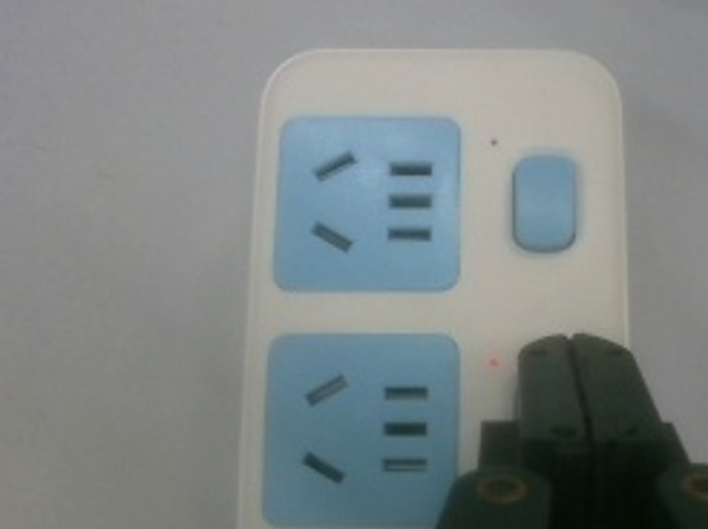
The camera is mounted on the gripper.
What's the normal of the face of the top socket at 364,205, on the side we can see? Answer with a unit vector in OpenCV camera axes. (-0.24, -0.26, -0.94)
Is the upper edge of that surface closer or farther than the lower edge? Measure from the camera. Farther
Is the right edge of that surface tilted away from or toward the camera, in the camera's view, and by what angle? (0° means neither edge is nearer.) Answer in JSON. {"direction": "toward", "degrees": 13}
